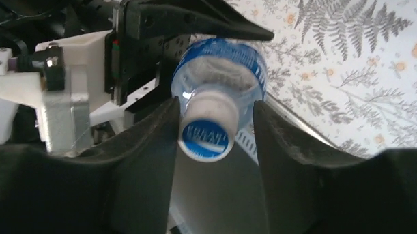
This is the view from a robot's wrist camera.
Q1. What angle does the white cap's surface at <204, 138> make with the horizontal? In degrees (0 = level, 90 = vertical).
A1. 43 deg

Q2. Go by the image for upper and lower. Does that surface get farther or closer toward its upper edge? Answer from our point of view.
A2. Closer

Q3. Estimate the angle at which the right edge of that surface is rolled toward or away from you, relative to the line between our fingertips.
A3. Toward by 8 deg

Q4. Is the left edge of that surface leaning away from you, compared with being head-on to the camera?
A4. Yes

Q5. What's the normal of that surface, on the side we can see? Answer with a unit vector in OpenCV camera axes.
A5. (-0.18, 0.42, -0.89)

